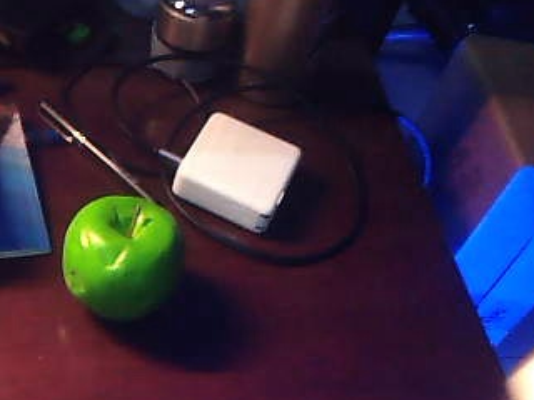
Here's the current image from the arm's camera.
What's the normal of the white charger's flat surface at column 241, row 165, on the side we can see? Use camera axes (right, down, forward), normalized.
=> [0.28, -0.67, -0.69]
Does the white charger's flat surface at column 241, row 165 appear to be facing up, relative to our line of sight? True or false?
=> true
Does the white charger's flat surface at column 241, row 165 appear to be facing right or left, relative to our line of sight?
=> right
